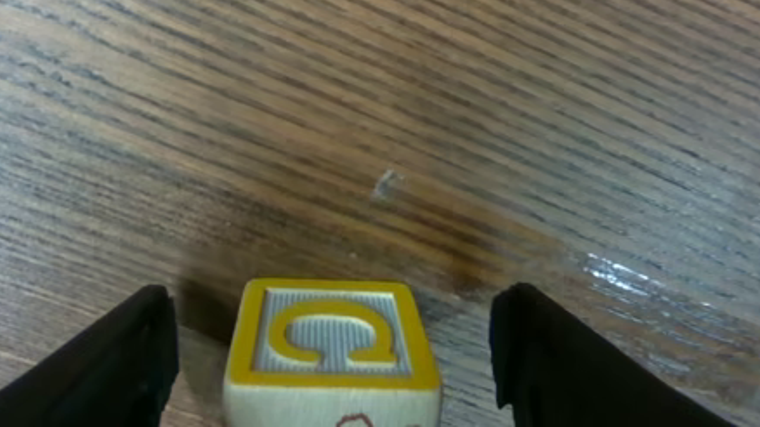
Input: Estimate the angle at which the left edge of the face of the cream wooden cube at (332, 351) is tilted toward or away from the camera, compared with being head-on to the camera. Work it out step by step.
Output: Normal (right, down, forward): (0.07, -0.88, -0.48)
Result: 3° toward
